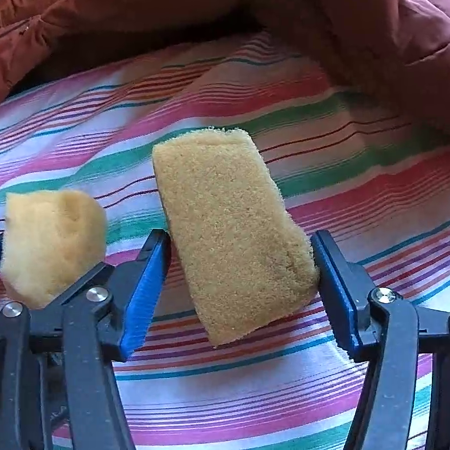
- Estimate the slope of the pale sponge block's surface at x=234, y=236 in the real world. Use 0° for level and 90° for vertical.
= 13 degrees
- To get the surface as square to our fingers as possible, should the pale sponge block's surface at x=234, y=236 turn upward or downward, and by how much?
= turn it 36 degrees down
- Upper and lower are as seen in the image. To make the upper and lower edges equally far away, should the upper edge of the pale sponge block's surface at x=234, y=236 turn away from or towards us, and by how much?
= turn it 6 degrees towards us
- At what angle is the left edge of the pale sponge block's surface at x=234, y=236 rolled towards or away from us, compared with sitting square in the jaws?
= 1 degree towards
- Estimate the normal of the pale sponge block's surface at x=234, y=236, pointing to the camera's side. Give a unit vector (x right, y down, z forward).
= [-0.02, -0.14, -0.99]
